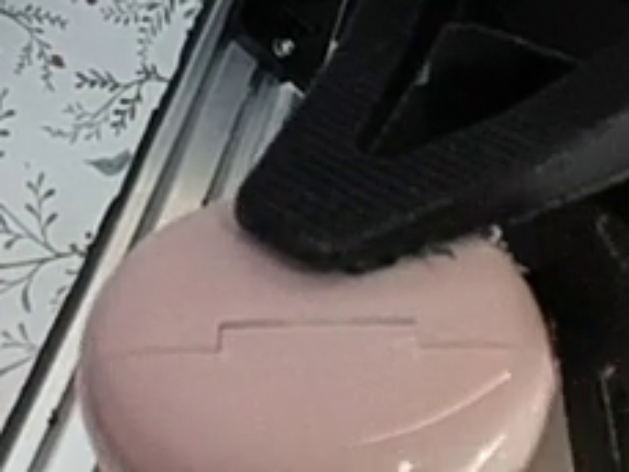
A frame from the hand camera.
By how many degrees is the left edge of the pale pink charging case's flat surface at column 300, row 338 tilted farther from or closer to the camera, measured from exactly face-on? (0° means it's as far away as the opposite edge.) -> 0°
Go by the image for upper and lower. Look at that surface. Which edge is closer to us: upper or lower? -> The lower edge
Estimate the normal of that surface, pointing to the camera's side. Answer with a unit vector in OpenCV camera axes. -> x=0.01, y=-0.70, z=-0.72
